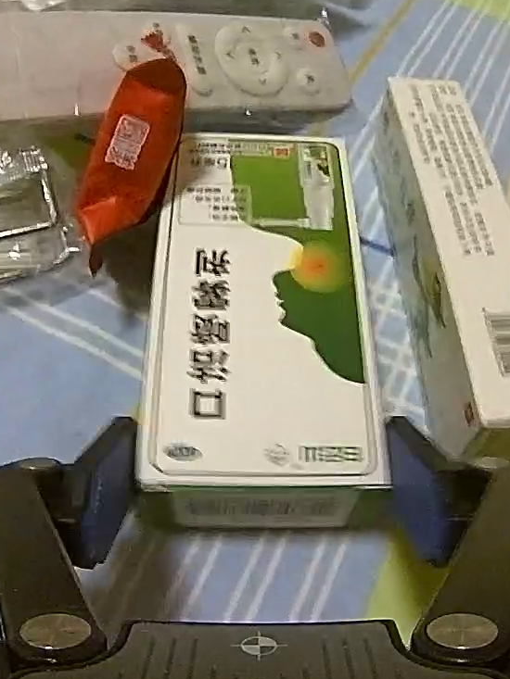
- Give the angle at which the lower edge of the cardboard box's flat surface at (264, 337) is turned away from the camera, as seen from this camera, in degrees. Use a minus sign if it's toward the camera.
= -32
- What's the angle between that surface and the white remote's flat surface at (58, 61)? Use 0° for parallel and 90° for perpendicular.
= 29 deg
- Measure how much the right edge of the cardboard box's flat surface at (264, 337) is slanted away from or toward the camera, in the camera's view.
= away from the camera by 5 deg
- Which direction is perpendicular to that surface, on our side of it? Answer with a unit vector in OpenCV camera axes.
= (0.06, -0.53, -0.85)
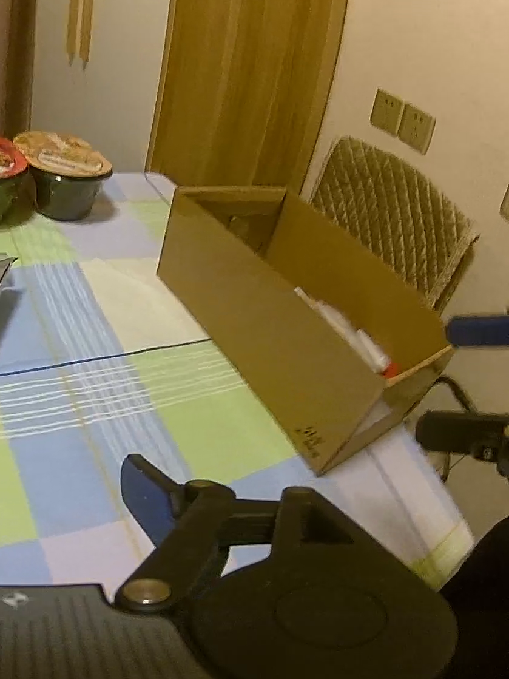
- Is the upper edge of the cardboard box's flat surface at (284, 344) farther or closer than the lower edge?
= closer
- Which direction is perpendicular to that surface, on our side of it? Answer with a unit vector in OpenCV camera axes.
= (-0.71, 0.21, -0.67)
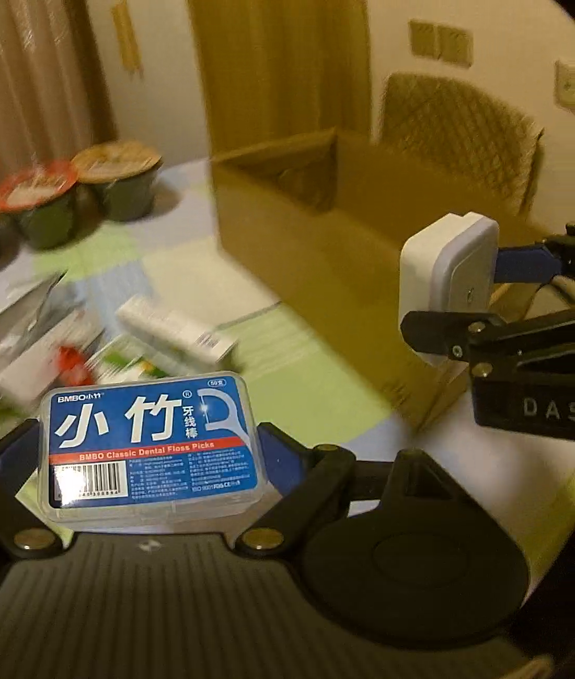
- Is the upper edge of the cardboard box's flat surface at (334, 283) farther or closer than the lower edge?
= closer
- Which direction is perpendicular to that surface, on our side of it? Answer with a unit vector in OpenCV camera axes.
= (-0.80, 0.42, -0.43)
